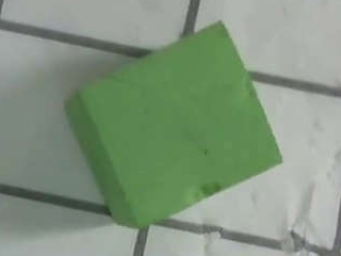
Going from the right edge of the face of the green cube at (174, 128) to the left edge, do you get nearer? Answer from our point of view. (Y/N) Y
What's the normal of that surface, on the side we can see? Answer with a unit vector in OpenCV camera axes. x=0.21, y=-0.08, z=-0.97
